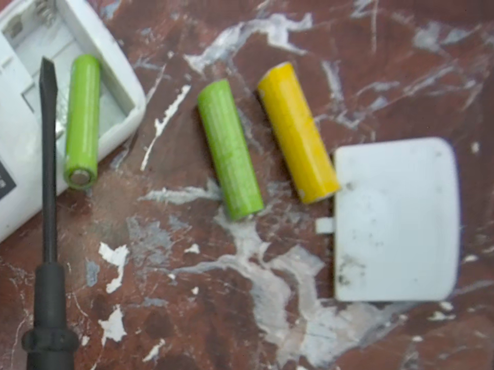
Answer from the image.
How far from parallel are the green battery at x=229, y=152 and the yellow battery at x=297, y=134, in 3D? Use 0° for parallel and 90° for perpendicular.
4 degrees
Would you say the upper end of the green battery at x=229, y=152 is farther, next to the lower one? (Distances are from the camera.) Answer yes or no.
yes
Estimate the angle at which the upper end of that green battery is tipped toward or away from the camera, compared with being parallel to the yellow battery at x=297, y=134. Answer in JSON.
{"direction": "away", "degrees": 3}
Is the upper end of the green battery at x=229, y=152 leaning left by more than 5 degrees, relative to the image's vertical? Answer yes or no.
yes
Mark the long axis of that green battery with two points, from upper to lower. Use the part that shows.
x=210, y=84 and x=248, y=215
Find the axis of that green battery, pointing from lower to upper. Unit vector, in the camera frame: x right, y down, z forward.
(-0.32, -0.93, 0.18)
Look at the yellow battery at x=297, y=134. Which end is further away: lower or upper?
upper
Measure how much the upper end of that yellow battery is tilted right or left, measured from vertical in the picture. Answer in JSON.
{"direction": "left", "degrees": 20}
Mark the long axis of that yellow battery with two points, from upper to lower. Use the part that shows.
x=273, y=67 and x=320, y=199
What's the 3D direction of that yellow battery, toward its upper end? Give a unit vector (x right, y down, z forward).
(-0.37, -0.92, 0.13)
